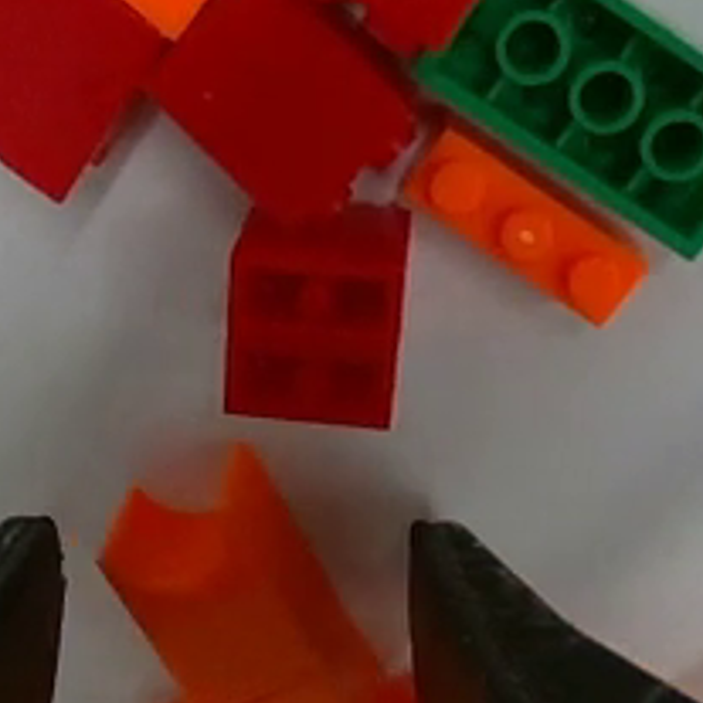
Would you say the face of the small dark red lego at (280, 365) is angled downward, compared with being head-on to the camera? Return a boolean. true
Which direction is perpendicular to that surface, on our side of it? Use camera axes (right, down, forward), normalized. [0.01, 0.29, -0.96]
